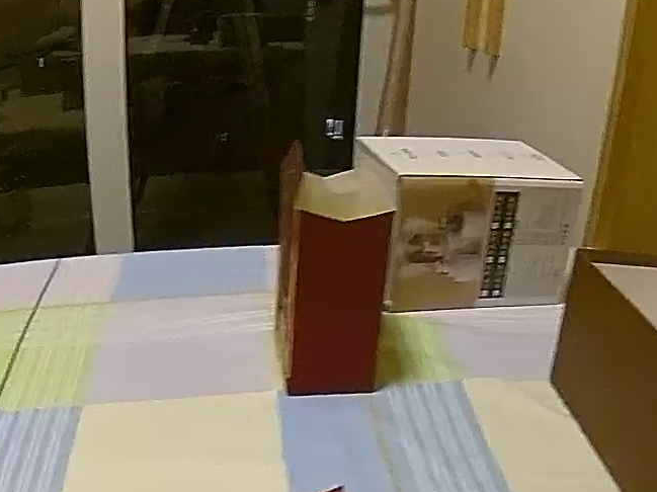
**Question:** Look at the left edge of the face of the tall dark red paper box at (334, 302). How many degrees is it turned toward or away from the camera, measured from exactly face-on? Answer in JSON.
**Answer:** {"direction": "toward", "degrees": 13}

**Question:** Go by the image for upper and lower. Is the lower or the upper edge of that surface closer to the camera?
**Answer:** Upper.

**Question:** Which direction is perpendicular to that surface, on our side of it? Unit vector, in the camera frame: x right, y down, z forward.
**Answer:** (0.19, 0.37, -0.91)

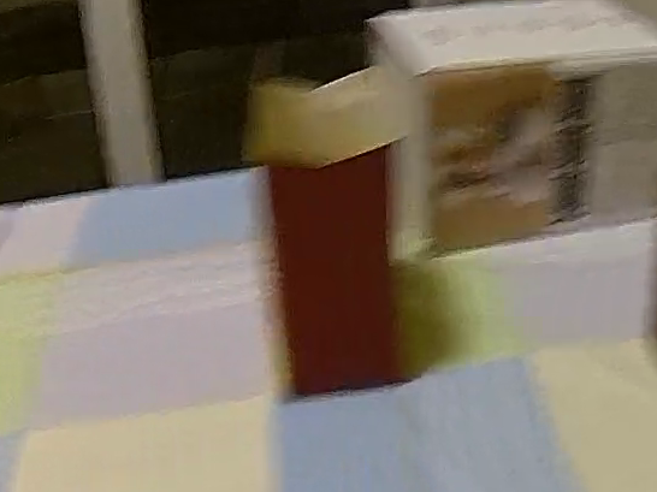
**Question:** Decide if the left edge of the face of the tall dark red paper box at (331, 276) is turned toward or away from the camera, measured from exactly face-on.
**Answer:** Toward.

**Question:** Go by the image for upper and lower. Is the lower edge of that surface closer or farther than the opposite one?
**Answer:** Farther.

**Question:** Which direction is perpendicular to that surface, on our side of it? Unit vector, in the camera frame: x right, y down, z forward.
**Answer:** (0.14, 0.48, -0.86)

